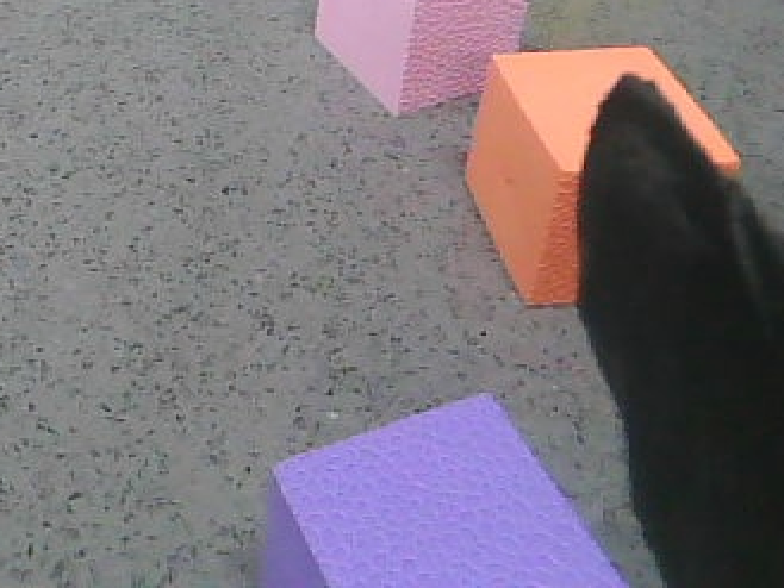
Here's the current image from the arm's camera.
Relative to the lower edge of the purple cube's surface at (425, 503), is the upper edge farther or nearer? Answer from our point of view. farther
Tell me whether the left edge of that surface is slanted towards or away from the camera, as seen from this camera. towards
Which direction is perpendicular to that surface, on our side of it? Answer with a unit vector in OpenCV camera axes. x=0.13, y=-0.67, z=-0.73
